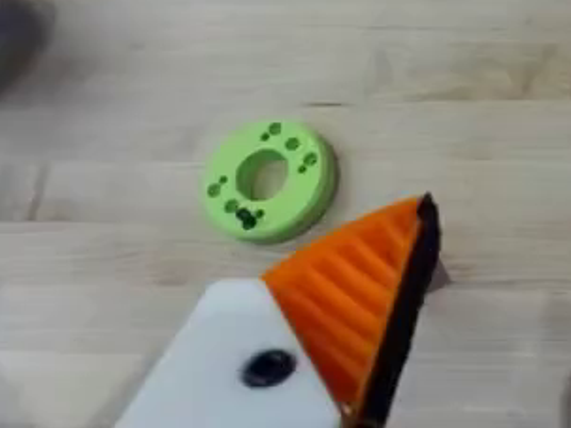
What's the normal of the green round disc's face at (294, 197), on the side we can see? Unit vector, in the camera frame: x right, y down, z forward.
[-0.46, -0.31, -0.83]
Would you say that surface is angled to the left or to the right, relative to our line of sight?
To the left
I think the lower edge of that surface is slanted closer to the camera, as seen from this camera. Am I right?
Yes
